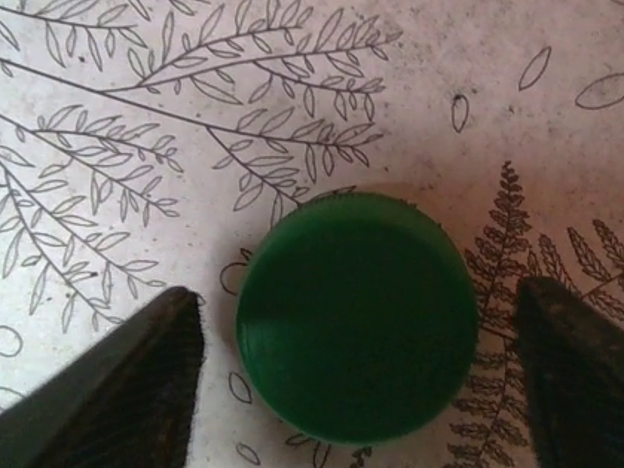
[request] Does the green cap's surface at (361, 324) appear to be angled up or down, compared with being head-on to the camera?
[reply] down
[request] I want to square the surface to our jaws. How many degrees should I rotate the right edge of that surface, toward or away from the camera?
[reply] turn it 1° away from the camera
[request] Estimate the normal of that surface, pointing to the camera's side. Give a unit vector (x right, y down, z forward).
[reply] x=-0.10, y=0.23, z=-0.97
